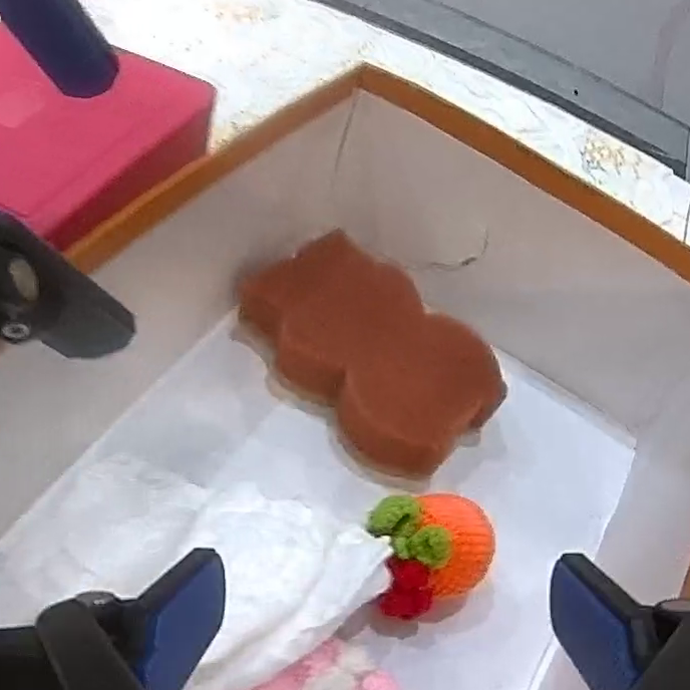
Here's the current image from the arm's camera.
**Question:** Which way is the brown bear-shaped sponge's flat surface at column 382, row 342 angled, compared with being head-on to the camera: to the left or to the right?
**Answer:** to the right

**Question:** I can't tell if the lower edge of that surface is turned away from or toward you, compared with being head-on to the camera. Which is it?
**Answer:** toward me

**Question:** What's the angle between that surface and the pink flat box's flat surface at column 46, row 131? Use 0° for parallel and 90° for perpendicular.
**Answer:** 4 degrees

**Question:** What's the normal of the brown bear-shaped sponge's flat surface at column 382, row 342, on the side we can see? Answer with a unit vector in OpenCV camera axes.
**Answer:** x=0.15, y=-0.61, z=-0.78

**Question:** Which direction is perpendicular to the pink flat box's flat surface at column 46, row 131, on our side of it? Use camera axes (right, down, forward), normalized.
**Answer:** x=0.23, y=-0.60, z=-0.77

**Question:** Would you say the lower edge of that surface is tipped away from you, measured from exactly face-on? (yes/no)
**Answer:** no

